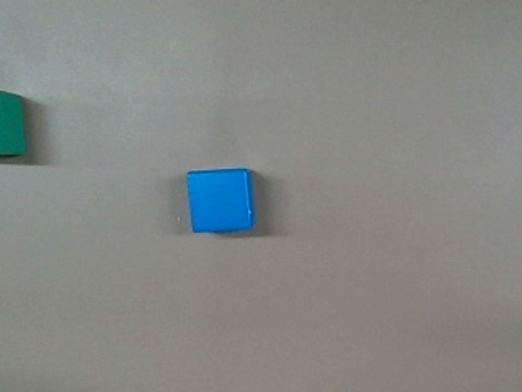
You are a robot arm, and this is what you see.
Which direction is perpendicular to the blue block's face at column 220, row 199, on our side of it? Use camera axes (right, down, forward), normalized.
(-0.10, 0.05, -0.99)
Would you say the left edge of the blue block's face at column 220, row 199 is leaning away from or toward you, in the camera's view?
away from me
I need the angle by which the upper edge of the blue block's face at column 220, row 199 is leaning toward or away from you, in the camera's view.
4° toward me
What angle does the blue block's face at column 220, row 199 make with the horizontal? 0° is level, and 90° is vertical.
1°
